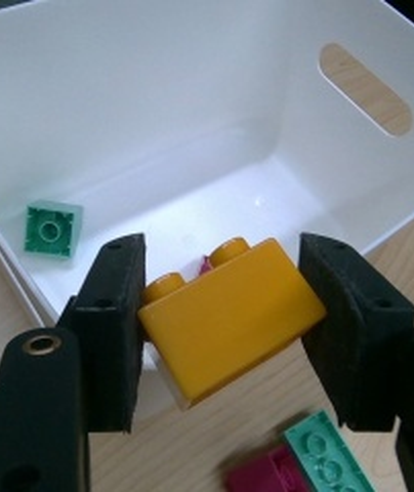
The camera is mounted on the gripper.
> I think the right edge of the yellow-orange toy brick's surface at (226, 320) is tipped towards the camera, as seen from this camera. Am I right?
no
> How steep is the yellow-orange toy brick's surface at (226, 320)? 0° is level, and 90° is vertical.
8°
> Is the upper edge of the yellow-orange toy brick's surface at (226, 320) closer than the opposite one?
no
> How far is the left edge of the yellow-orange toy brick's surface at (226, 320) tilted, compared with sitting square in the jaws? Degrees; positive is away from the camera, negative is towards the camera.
-4
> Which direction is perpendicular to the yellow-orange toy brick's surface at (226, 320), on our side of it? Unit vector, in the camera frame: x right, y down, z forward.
x=0.13, y=-0.40, z=-0.91
